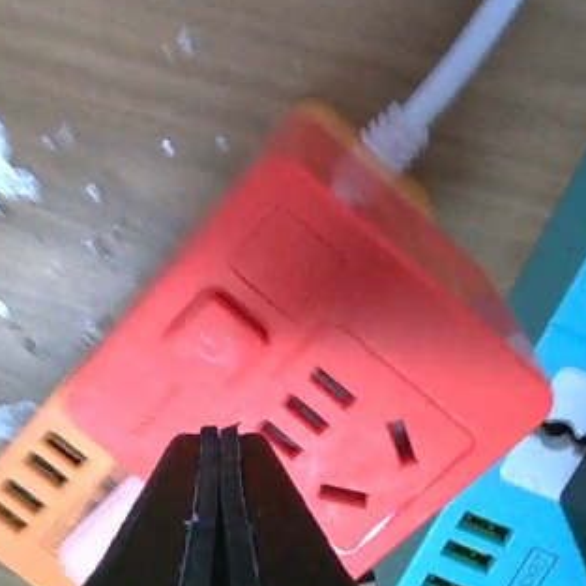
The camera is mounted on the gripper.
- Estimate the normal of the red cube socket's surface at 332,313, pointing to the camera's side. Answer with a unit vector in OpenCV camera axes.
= [-0.06, 0.33, -0.94]
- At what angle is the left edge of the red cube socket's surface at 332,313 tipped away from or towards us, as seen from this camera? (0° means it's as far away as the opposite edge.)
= away from us by 1 deg
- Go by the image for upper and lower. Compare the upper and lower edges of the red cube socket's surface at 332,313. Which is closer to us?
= the upper edge
